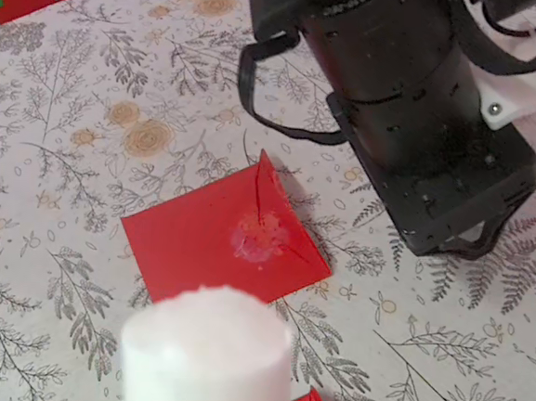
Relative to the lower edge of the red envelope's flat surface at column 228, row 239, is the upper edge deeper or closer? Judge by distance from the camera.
Deeper.
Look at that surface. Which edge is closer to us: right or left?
Right.
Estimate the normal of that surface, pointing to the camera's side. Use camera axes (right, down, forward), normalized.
x=-0.07, y=-0.68, z=-0.73
